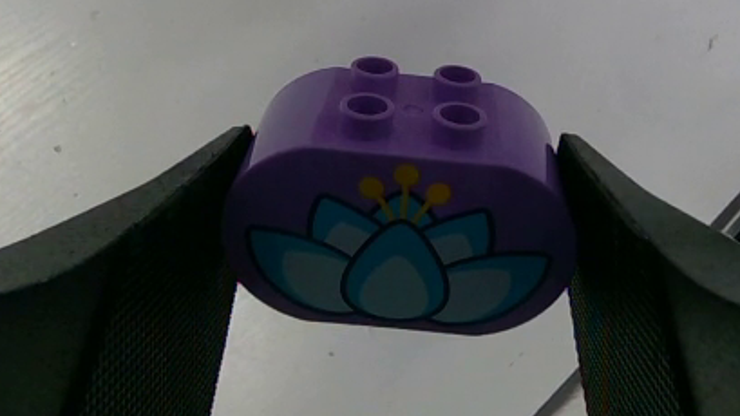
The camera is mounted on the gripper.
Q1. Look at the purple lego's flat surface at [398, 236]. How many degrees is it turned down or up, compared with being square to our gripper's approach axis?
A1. 23° up

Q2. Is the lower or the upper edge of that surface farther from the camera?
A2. lower

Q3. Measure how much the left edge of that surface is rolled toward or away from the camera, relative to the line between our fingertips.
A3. 1° away

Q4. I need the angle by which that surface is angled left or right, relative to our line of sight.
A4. 5° left

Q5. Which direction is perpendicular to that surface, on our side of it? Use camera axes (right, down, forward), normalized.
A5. x=-0.11, y=0.63, z=-0.77

